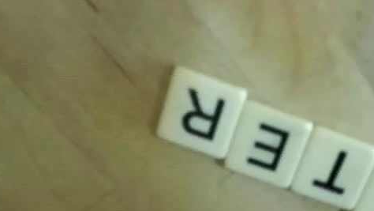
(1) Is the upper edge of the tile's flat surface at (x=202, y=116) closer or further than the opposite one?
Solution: Closer
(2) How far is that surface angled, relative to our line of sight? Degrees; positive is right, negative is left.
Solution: -4
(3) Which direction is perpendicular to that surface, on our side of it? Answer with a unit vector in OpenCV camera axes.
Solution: x=-0.10, y=0.22, z=-0.97
